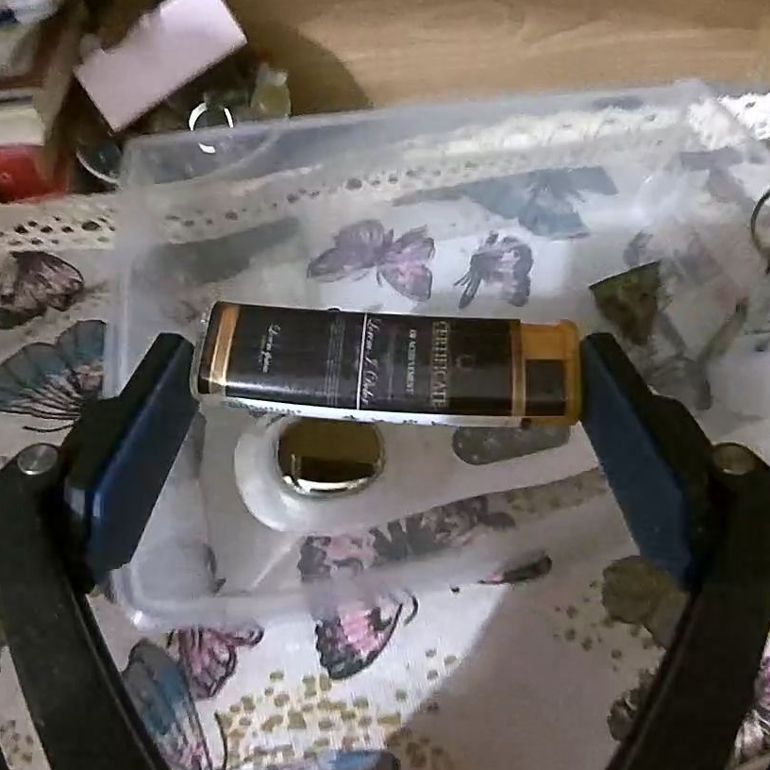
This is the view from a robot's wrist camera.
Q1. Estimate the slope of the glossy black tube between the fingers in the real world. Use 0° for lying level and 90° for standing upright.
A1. 2 degrees

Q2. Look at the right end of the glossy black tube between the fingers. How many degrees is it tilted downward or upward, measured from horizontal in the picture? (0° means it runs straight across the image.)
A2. downward by 3 degrees

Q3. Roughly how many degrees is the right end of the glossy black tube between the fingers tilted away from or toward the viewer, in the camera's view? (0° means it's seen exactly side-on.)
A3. 0 degrees

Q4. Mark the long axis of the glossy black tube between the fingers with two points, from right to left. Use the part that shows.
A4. x=582, y=373 and x=197, y=353

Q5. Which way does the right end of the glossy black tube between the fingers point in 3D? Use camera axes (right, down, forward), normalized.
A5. x=1.00, y=0.05, z=0.00

